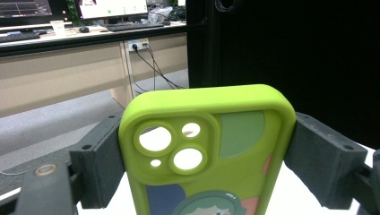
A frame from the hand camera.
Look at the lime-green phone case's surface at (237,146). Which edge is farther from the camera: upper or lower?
The lower edge
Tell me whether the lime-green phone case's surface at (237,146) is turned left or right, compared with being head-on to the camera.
Right
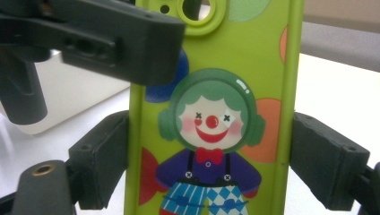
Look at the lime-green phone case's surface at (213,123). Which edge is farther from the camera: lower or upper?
The lower edge
